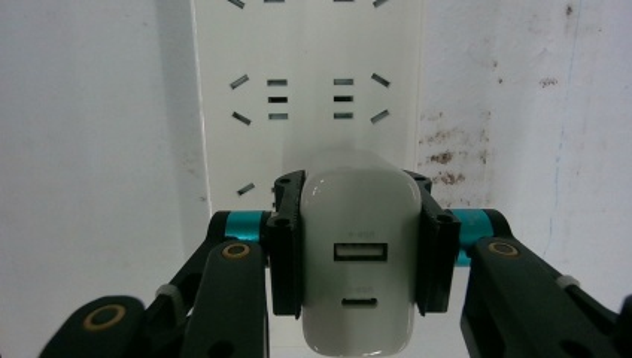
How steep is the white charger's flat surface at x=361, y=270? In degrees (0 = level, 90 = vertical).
3°
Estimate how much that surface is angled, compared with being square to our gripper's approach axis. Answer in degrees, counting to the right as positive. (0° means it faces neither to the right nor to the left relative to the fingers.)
0
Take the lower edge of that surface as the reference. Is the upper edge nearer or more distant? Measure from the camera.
Nearer
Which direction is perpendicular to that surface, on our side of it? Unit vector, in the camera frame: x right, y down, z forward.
[0.00, 0.18, -0.98]
